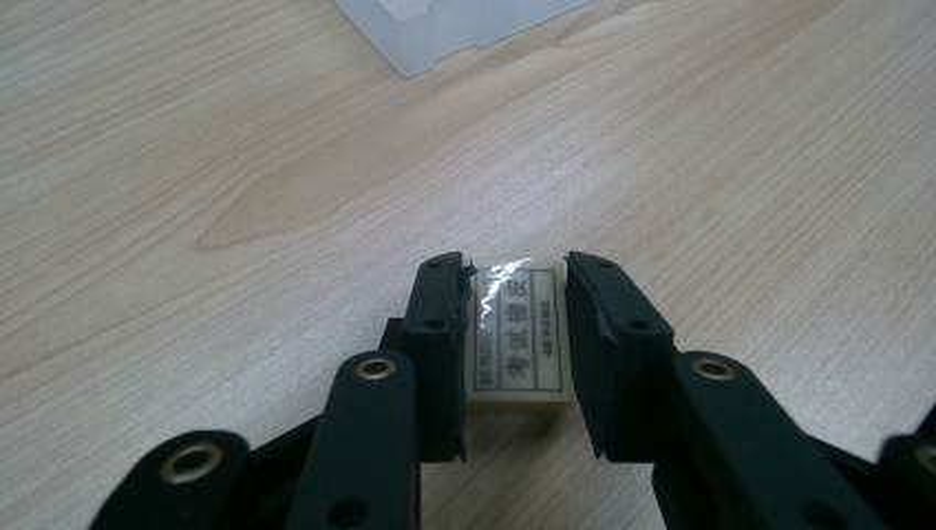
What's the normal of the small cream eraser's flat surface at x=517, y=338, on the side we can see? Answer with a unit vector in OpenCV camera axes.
(0.04, -0.52, -0.86)
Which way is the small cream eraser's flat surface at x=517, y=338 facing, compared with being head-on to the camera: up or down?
Up.
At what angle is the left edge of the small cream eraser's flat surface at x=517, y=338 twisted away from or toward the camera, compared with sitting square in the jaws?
2° toward the camera.
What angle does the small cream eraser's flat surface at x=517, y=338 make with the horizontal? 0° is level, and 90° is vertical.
3°.
